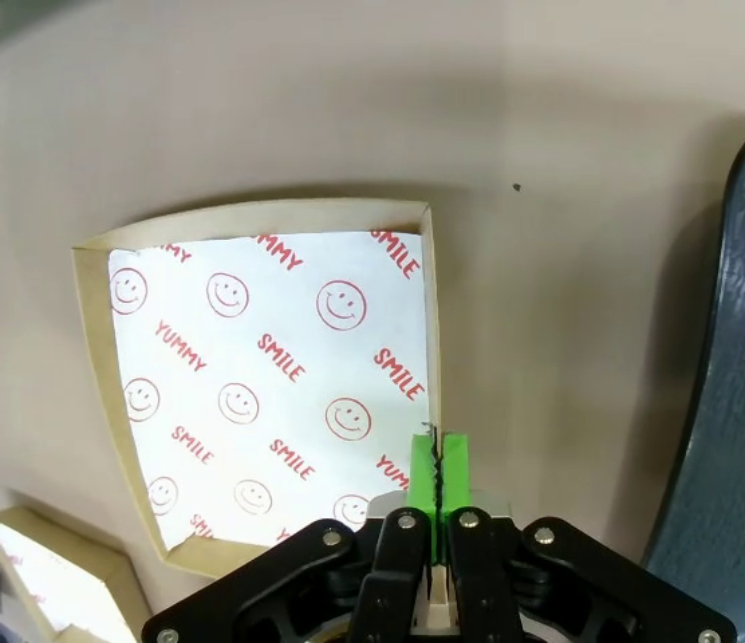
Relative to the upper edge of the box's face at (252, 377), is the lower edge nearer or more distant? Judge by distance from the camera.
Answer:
more distant
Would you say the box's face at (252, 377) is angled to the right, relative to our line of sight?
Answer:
no
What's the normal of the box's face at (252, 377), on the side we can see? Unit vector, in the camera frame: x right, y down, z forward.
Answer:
x=-0.21, y=0.26, z=-0.94
